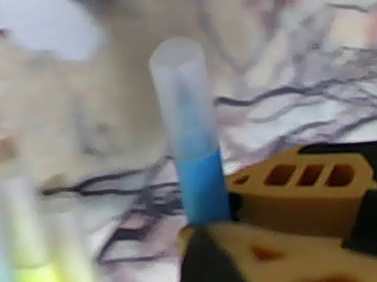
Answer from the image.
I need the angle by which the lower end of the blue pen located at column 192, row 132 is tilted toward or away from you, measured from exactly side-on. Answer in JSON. {"direction": "away", "degrees": 35}
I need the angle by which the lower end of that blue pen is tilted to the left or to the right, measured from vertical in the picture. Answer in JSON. {"direction": "right", "degrees": 10}
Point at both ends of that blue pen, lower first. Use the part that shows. column 207, row 225 and column 173, row 38
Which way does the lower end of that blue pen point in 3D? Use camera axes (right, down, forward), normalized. x=0.17, y=0.80, z=0.58
